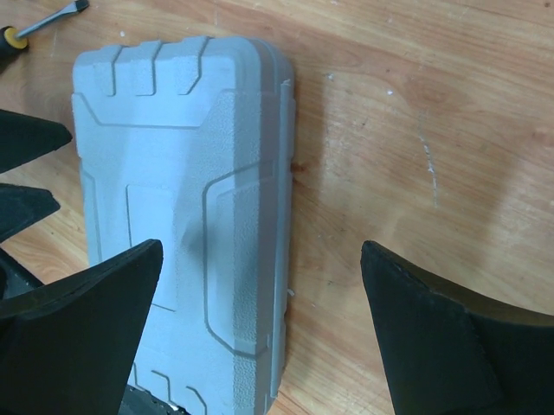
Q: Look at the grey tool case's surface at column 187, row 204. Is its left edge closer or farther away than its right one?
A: farther away
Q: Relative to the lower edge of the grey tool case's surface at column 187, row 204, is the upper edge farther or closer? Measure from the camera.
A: closer
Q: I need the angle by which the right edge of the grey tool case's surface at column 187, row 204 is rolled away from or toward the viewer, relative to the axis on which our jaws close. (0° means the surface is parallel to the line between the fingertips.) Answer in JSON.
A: {"direction": "toward", "degrees": 25}
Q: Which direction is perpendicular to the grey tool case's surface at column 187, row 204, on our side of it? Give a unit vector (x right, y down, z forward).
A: (-0.41, 0.19, -0.89)
